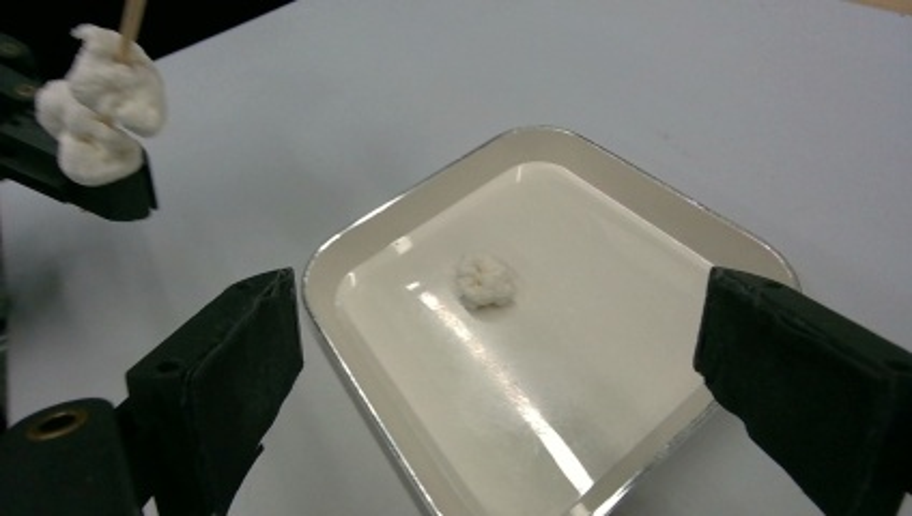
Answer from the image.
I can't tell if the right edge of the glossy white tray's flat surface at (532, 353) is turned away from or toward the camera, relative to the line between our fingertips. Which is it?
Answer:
Toward
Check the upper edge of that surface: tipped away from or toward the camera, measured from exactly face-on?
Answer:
Away
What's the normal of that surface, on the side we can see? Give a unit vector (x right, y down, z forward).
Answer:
[-0.17, -0.62, -0.76]
